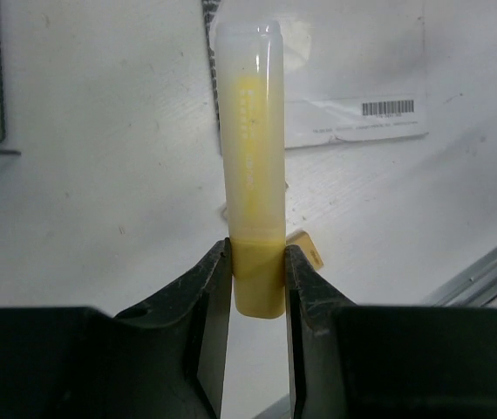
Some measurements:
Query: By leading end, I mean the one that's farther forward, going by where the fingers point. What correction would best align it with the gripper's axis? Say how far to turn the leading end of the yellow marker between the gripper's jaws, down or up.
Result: turn it 61 deg down
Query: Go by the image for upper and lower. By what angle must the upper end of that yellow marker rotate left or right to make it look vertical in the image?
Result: turn it 2 deg right
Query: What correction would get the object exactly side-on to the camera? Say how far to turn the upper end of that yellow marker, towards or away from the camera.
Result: turn it 18 deg away from the camera
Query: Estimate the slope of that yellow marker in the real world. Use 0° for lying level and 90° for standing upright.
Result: 12 deg
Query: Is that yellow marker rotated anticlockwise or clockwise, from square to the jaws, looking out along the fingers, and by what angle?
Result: 1 deg anticlockwise
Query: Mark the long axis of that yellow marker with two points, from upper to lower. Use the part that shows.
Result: 248,22 and 260,318
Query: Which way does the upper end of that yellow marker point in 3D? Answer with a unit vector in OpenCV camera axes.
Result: [-0.04, -0.93, -0.35]
